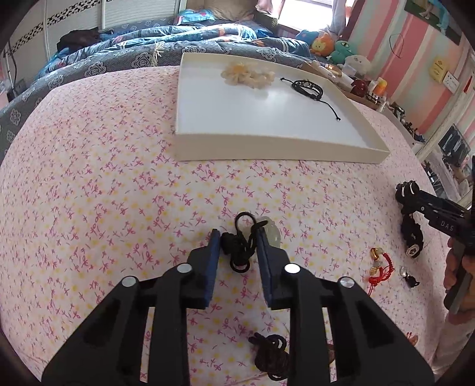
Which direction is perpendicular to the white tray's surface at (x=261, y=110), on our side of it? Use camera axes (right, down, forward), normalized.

x=0.21, y=-0.49, z=-0.84

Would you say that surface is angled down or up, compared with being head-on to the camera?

Up

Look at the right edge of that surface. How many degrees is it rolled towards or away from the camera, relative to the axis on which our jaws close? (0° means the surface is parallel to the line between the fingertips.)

Away by 12 degrees

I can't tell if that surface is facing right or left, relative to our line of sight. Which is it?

Right

